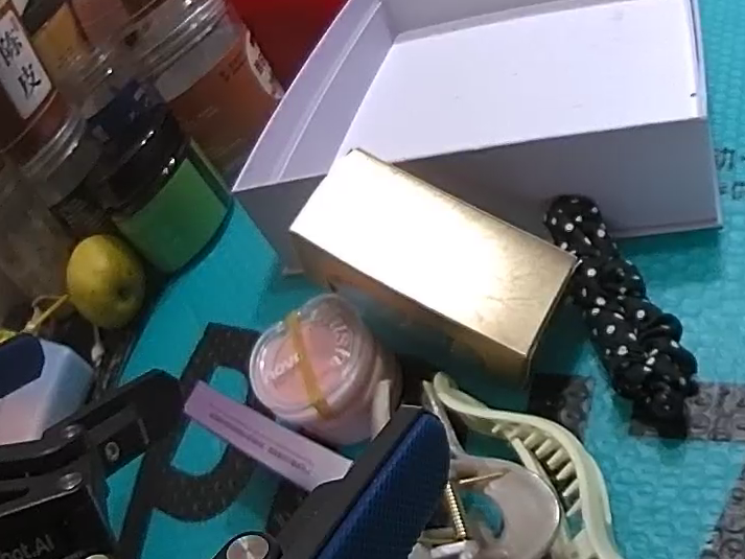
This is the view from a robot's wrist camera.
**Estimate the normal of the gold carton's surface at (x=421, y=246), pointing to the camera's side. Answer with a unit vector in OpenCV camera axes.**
x=-0.15, y=-0.39, z=-0.91

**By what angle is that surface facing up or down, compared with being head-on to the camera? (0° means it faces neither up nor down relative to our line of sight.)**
up by 26°

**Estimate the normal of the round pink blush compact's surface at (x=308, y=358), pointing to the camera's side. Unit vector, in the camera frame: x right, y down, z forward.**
x=-0.45, y=-0.59, z=-0.67

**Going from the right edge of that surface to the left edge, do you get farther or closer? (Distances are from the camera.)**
farther

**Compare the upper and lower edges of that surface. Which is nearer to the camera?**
the lower edge

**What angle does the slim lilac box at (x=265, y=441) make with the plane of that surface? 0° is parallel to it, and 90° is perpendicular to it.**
1°

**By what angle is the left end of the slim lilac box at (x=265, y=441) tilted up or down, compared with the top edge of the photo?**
up by 29°

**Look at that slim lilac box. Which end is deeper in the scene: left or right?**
the left end

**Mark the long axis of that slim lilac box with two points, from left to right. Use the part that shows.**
(x=188, y=396) and (x=345, y=482)

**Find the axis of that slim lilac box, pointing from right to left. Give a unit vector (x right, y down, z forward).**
x=-0.74, y=-0.17, z=0.66

